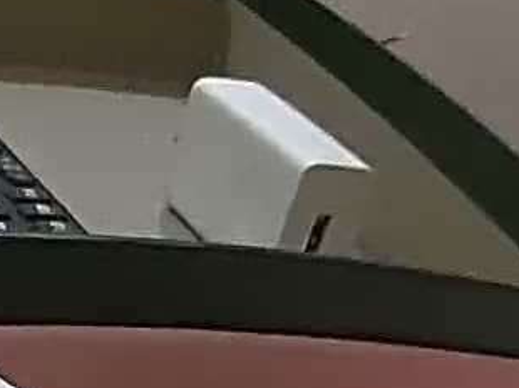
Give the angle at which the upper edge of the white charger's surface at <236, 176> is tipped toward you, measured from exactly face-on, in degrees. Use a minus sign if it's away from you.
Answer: -2
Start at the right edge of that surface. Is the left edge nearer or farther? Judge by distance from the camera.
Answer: Farther.
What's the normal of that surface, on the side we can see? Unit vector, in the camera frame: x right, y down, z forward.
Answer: x=-0.81, y=-0.01, z=-0.59
